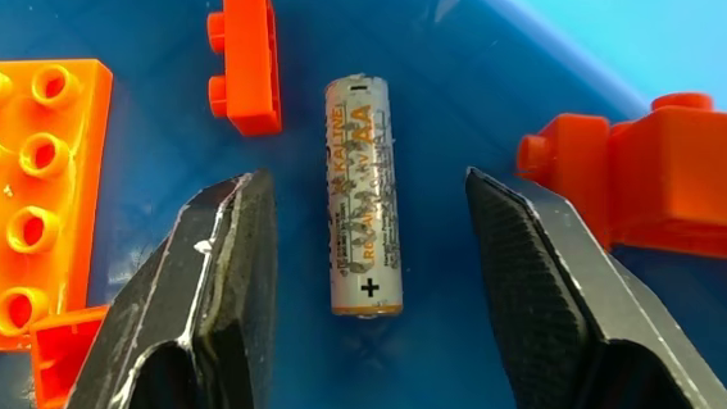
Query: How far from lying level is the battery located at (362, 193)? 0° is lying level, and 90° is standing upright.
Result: 1°
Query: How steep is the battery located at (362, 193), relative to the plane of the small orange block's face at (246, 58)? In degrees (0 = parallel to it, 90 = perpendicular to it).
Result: 1°
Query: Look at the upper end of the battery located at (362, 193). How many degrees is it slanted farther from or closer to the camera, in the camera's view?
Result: 7° farther from the camera
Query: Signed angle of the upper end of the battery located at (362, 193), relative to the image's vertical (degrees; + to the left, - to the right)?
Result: 2
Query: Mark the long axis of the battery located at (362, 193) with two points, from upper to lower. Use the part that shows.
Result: (358, 74) and (366, 317)
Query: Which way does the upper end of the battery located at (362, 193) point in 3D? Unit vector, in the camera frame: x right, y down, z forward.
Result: (-0.03, -1.00, 0.09)
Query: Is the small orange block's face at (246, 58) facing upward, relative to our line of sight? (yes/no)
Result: Yes
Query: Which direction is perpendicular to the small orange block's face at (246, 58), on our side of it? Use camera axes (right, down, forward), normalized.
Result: (0.05, -0.11, -0.99)
